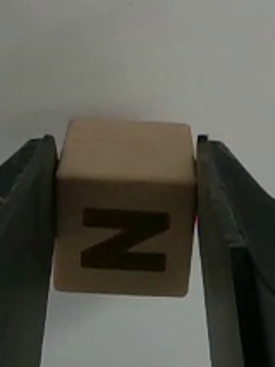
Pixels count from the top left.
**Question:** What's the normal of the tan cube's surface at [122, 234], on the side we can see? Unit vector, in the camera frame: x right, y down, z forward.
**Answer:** (-0.05, 0.50, -0.87)

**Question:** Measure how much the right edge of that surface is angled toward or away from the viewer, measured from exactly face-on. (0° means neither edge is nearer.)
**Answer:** toward by 5 degrees

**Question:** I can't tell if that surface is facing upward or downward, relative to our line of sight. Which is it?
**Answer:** down

